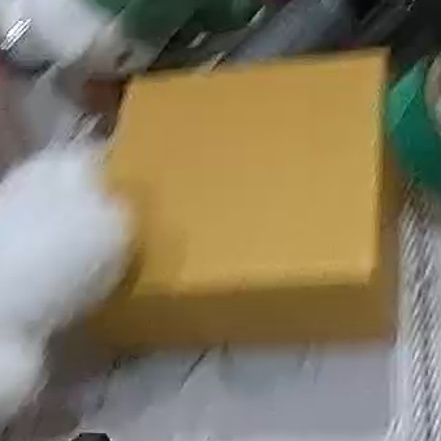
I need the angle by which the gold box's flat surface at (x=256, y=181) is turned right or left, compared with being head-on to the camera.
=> 18° left
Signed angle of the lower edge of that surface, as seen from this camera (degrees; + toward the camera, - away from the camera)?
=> 36
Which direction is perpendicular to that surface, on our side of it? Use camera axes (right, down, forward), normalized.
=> (-0.29, -0.53, -0.79)
